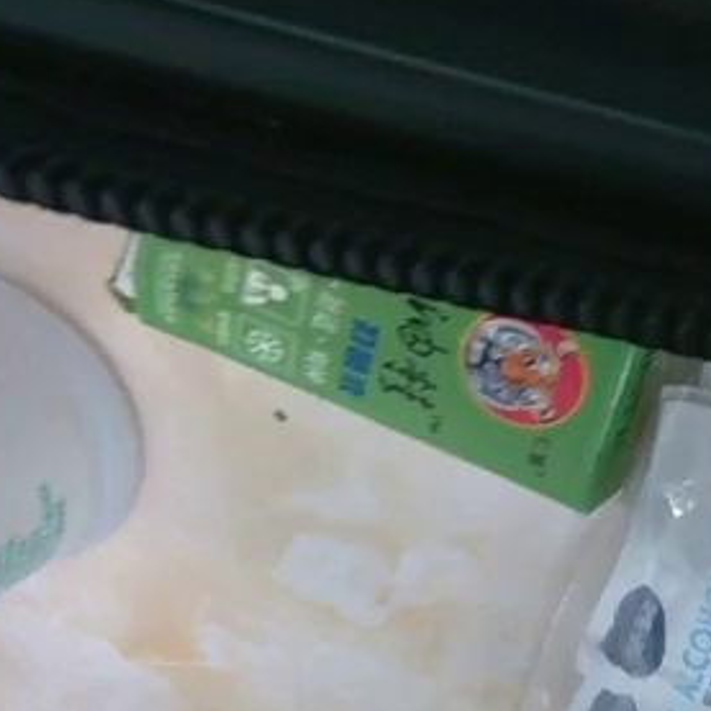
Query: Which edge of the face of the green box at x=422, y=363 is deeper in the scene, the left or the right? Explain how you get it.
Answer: Normal (right, down, forward): [-0.42, 0.39, -0.82]
Result: The left edge
